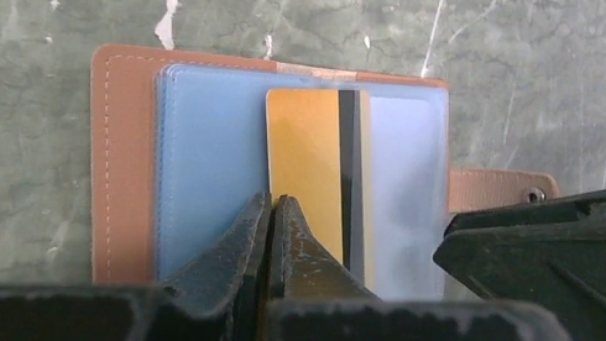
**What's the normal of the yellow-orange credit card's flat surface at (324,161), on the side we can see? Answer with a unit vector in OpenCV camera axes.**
(0.68, 0.06, -0.73)

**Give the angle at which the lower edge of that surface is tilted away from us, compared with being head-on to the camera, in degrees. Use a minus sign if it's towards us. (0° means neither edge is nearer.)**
4

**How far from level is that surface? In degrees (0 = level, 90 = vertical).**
5 degrees.

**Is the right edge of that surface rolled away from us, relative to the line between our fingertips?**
Yes.

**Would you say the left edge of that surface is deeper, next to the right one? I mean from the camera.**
No.

